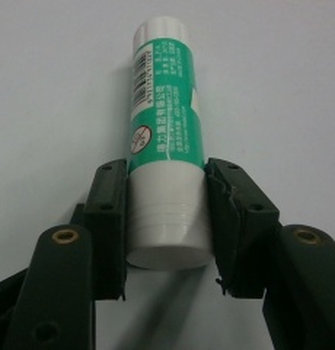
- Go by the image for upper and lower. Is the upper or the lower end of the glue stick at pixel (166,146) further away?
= the upper end
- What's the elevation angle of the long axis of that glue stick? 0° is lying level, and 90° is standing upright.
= 1°
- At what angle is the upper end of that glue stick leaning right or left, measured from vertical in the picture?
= 3° left
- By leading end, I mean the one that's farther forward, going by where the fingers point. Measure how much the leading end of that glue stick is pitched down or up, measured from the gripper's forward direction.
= 44° up
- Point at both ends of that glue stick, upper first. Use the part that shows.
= (159,16) and (171,269)
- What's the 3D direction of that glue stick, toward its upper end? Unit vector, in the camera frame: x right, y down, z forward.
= [-0.04, -0.88, 0.48]
